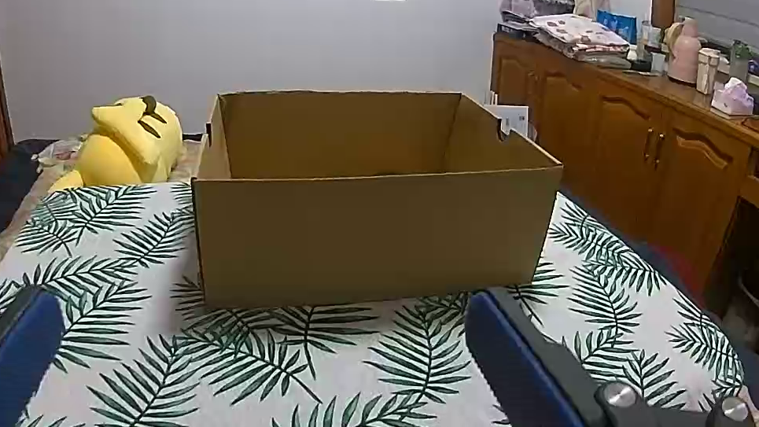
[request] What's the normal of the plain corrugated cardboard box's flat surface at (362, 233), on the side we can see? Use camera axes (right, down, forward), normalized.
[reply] (0.24, 0.53, -0.82)
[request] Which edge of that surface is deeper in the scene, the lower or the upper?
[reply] the lower edge
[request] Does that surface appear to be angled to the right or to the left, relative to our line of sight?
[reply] to the right
